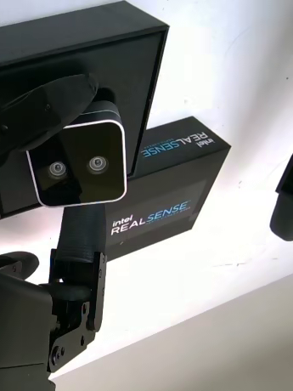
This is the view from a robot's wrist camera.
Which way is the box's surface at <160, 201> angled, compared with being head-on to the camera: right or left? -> right
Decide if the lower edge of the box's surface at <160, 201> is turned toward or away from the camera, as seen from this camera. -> away
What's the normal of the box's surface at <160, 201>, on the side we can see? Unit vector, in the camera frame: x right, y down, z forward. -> [0.54, 0.67, -0.50]
